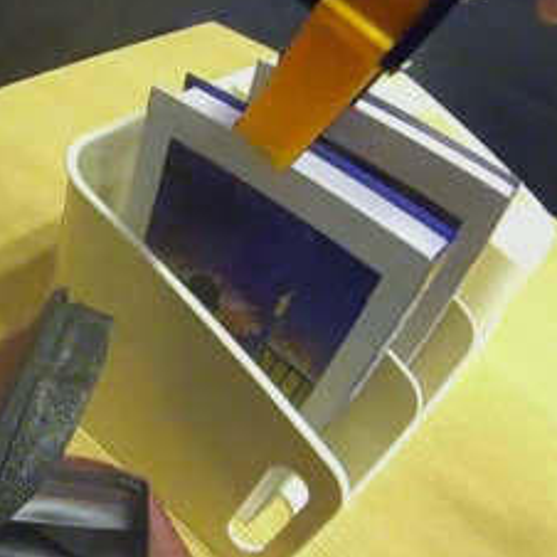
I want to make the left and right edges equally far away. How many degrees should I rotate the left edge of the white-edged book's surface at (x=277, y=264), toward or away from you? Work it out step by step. Normal (right, down, forward): x=-0.57, y=0.37, z=-0.74
Result: Turn it 37° toward me.
